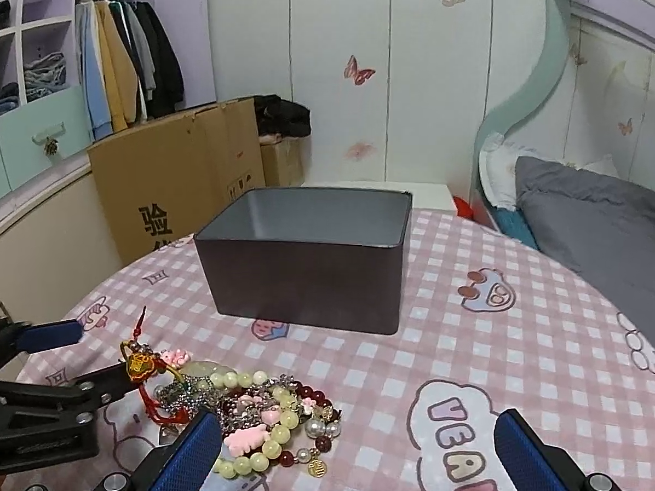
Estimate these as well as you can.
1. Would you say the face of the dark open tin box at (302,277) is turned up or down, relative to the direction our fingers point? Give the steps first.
Normal (right, down, forward): x=-0.26, y=0.48, z=-0.84
Fingers: x=0.08, y=-0.05, z=1.00
Result: down
